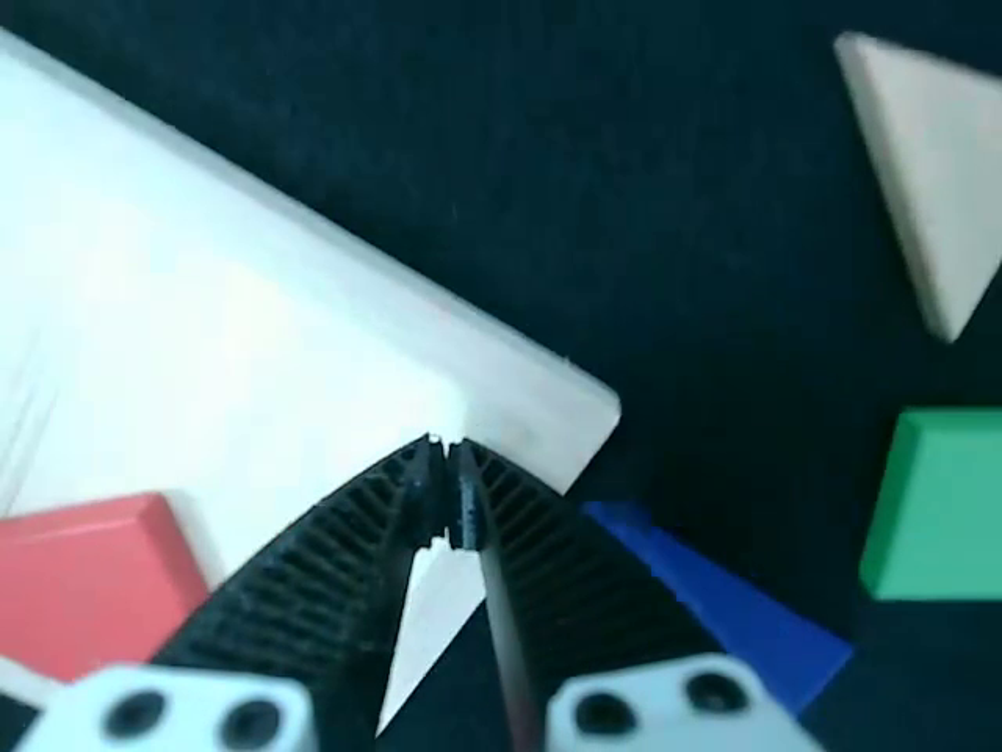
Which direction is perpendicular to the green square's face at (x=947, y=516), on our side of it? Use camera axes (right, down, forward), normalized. (0.02, 0.40, -0.92)
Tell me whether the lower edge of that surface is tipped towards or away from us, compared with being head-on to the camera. away from us
